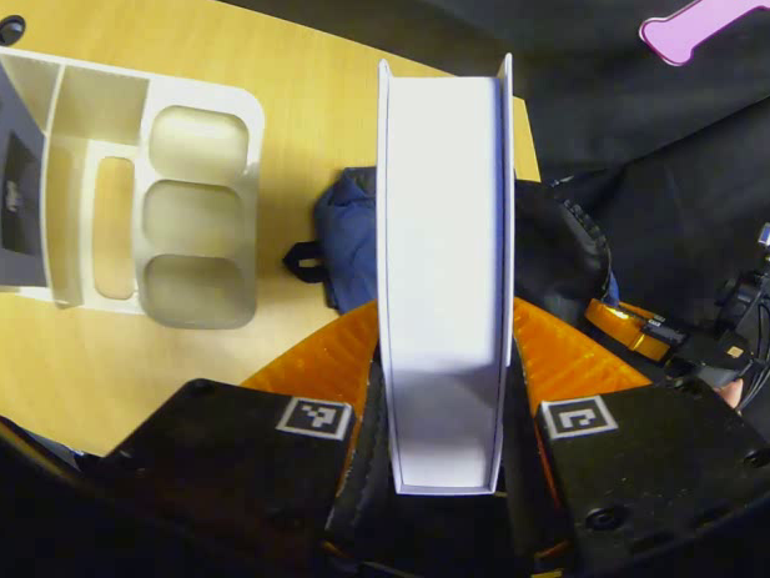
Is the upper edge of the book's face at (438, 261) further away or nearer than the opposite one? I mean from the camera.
Nearer
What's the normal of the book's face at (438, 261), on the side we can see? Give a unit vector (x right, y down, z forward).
x=-0.18, y=0.26, z=-0.95
